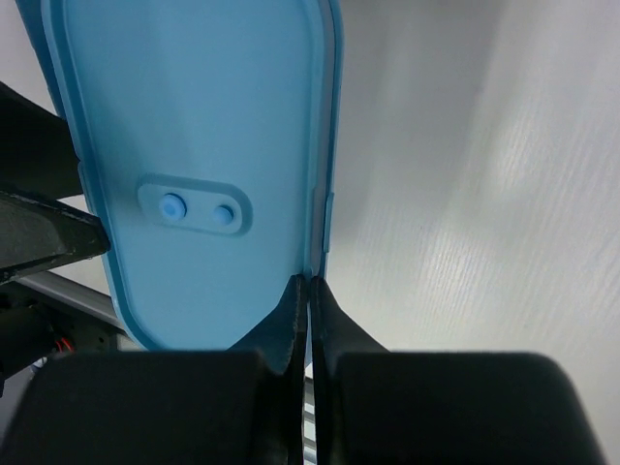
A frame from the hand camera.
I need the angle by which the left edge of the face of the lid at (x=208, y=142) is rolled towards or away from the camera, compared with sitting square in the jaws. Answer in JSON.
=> {"direction": "away", "degrees": 13}
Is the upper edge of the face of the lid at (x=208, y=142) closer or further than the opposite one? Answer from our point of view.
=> closer
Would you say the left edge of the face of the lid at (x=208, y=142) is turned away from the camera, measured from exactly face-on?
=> yes
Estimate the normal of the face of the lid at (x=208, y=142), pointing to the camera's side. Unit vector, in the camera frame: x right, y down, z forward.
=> [-0.24, 0.43, -0.87]
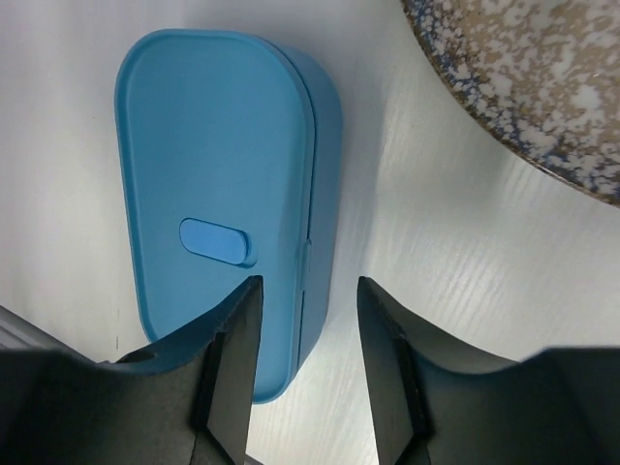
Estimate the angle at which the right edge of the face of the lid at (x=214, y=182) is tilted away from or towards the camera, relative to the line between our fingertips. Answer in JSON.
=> {"direction": "towards", "degrees": 24}
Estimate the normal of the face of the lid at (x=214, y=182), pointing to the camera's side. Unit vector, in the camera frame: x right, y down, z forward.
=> [-0.42, 0.31, -0.85]
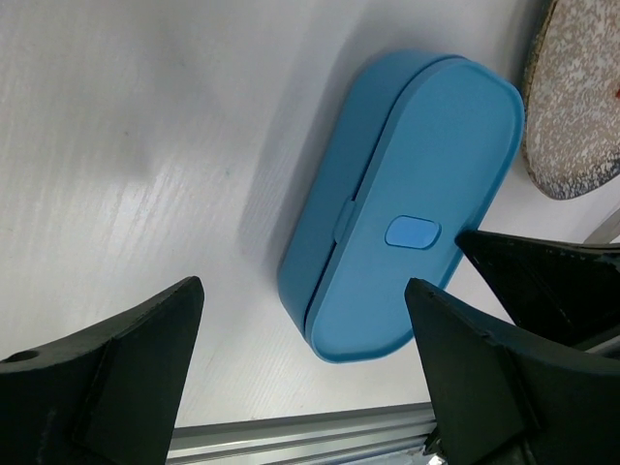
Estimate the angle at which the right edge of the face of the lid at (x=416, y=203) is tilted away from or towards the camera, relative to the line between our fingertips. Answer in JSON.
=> {"direction": "away", "degrees": 28}
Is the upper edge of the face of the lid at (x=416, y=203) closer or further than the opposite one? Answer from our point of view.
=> closer
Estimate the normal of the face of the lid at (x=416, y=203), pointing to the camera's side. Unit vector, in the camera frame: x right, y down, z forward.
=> [0.47, 0.46, -0.75]
